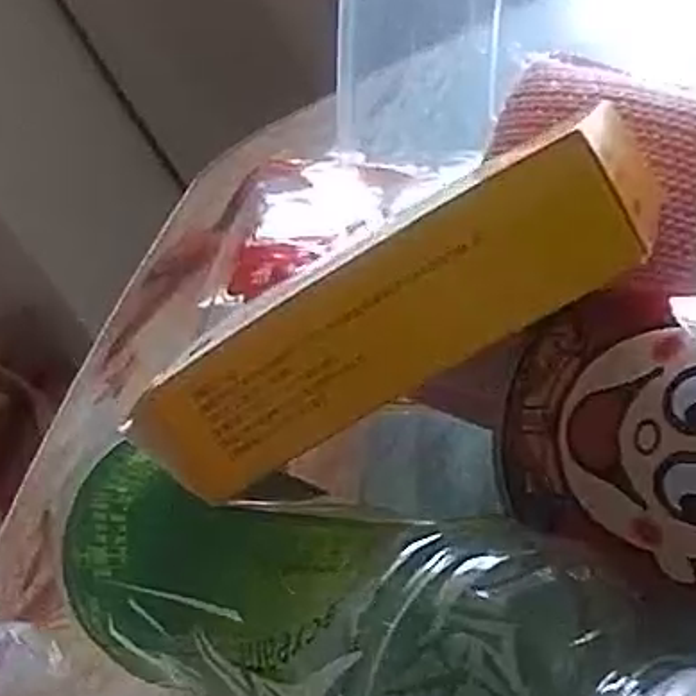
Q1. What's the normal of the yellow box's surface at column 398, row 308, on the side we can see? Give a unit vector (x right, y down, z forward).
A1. (-0.25, 0.22, -0.94)

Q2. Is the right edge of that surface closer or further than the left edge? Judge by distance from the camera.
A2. closer

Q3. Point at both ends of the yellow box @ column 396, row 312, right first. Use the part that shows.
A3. column 649, row 169 and column 153, row 468

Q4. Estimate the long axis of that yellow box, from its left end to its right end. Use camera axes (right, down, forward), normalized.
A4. (0.82, -0.48, -0.33)

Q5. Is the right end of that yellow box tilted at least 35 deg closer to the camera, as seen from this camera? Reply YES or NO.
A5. NO

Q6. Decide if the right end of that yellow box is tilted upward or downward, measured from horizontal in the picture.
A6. upward

